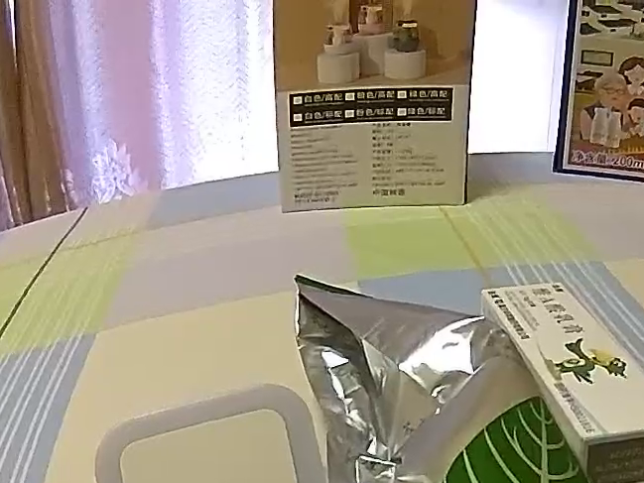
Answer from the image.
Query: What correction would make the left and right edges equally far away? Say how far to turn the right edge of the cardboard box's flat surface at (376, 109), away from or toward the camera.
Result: Turn it 2° away from the camera
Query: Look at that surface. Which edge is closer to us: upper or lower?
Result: The upper edge
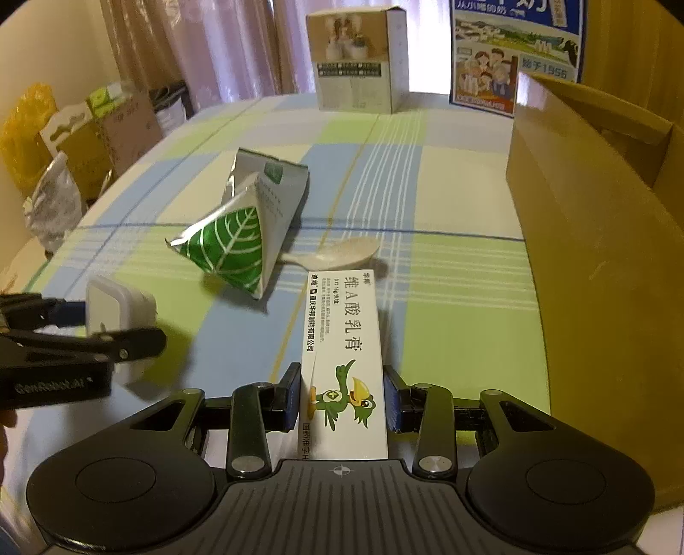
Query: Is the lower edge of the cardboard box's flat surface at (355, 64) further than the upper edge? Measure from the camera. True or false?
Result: True
